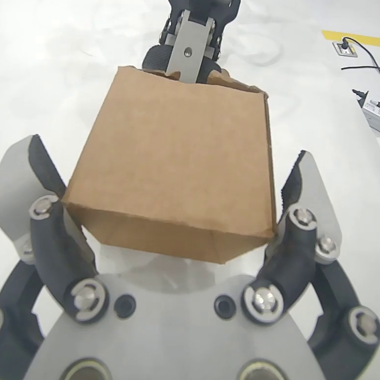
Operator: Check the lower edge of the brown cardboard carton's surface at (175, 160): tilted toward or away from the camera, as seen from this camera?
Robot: Toward the camera.
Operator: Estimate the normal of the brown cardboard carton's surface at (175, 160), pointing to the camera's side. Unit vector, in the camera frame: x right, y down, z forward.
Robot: [0.13, -0.37, -0.92]
